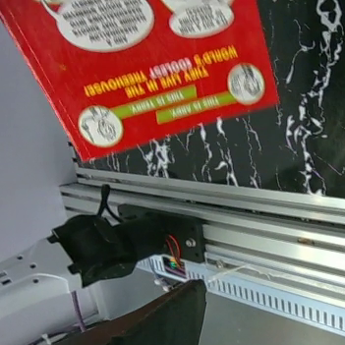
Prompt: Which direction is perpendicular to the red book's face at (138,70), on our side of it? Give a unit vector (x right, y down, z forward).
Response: [0.01, 0.31, -0.95]

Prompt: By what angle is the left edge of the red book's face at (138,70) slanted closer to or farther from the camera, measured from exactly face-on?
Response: 3 deg farther from the camera

